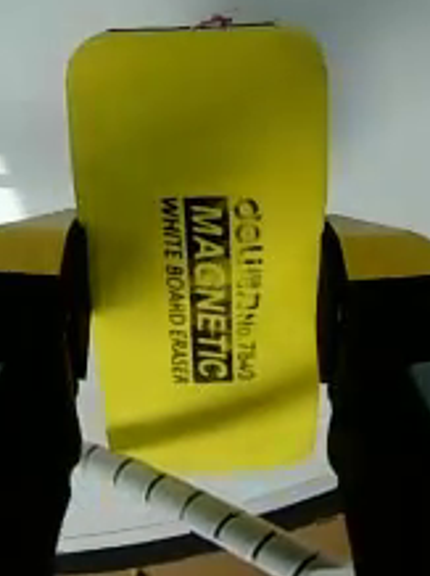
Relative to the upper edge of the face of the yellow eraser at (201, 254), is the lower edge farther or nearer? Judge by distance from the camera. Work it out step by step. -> Normal (right, down, forward): x=0.01, y=0.44, z=-0.90
Result: farther
